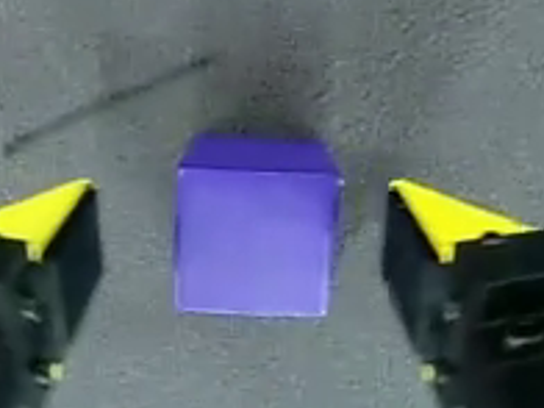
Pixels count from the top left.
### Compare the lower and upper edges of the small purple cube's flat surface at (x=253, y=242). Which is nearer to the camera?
upper

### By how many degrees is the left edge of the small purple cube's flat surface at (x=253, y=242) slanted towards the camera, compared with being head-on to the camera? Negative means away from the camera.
0

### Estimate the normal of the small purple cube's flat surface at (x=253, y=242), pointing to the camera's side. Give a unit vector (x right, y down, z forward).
[0.03, 0.32, -0.95]

